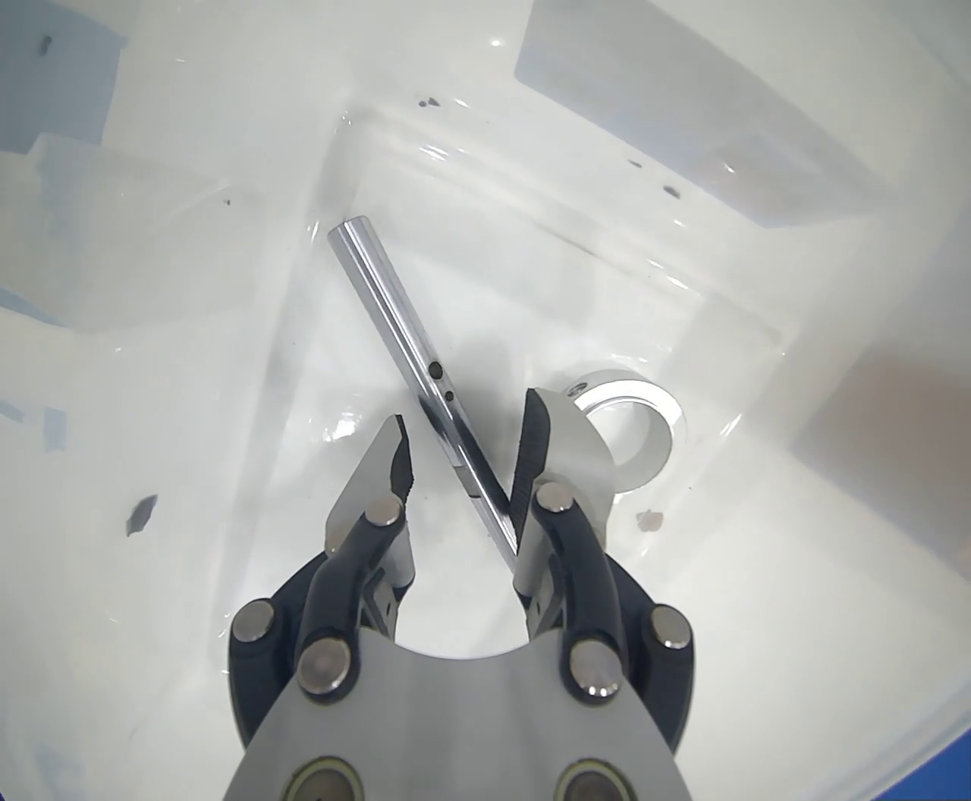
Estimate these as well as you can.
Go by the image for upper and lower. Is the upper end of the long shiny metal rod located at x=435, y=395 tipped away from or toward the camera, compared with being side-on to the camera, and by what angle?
12 degrees toward.

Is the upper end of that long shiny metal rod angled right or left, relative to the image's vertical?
Left.

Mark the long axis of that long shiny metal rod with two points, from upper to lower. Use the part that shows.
x=344, y=221 and x=521, y=565

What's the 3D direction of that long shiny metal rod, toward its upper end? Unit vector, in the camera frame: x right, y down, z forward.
x=-0.42, y=-0.88, z=-0.24

